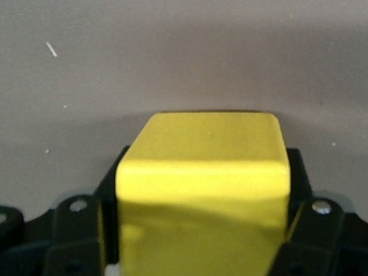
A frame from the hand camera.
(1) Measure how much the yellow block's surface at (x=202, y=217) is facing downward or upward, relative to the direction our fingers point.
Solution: 3 deg up
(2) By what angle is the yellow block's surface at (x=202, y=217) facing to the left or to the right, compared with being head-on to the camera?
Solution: 2 deg left
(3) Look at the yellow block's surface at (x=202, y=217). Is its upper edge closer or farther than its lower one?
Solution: closer
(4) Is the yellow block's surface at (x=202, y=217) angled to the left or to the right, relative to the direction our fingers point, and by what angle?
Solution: 2 deg right
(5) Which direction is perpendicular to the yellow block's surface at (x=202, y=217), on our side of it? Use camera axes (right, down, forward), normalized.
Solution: (-0.09, 0.33, -0.94)
